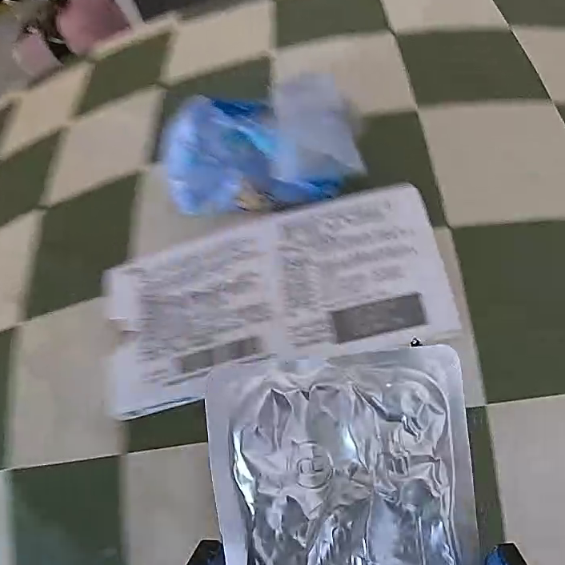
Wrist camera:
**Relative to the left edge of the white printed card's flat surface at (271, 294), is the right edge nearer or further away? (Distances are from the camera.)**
Nearer

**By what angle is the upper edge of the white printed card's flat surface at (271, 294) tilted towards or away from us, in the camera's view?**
Away by 27°

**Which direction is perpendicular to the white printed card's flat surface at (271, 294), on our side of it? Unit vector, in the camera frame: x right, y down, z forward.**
x=-0.27, y=-0.46, z=-0.85

